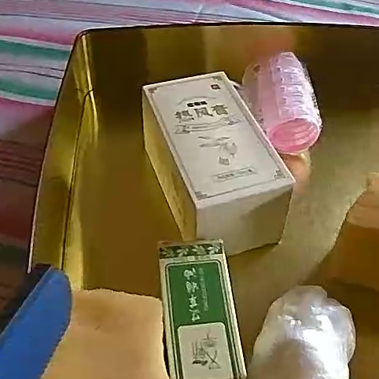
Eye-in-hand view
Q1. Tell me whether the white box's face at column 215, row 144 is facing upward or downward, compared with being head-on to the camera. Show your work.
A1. Normal (right, down, forward): [0.02, -0.65, -0.76]
Result: Up

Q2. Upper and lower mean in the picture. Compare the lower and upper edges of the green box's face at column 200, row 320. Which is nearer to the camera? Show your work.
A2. Normal (right, down, forward): [-0.02, -0.64, -0.77]
Result: Lower

